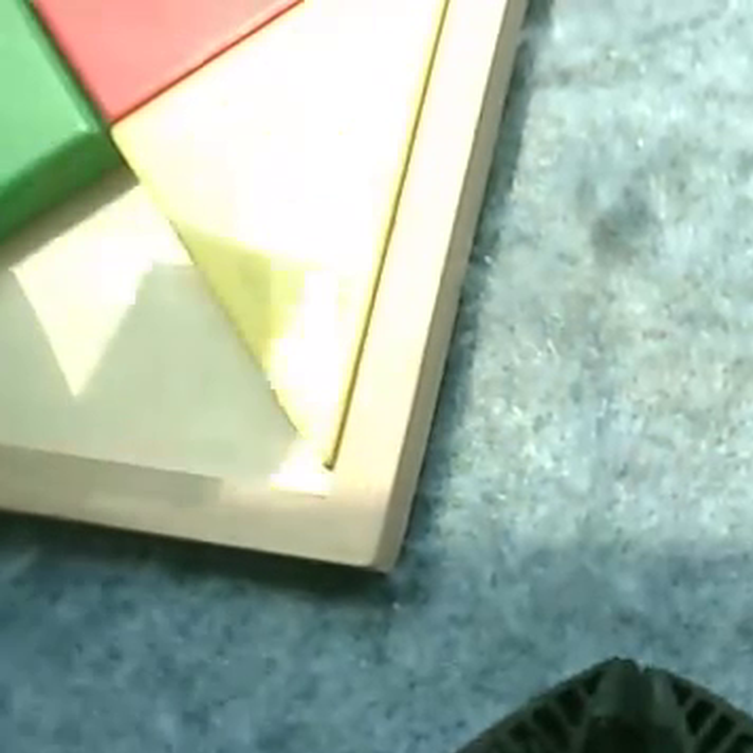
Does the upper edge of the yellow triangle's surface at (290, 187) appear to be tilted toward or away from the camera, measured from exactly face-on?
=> away
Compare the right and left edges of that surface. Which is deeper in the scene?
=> left
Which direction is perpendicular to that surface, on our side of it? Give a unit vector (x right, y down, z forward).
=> [-0.36, -0.30, -0.88]
